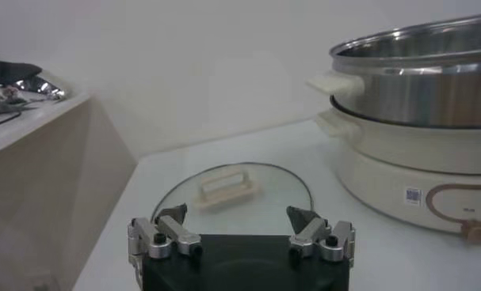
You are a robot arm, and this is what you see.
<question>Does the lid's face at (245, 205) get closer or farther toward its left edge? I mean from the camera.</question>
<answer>Farther</answer>
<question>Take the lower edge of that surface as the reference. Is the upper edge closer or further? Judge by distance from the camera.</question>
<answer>Further</answer>
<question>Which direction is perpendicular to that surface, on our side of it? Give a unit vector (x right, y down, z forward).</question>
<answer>[-0.17, -0.87, -0.46]</answer>
